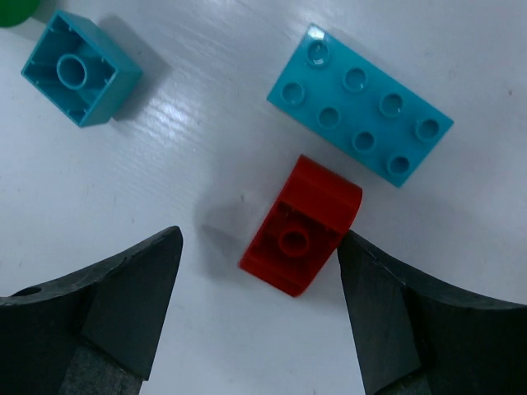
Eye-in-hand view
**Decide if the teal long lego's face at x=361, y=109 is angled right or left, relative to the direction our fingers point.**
Left.

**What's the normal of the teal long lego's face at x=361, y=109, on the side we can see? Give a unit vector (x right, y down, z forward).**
[-0.15, 0.31, -0.94]

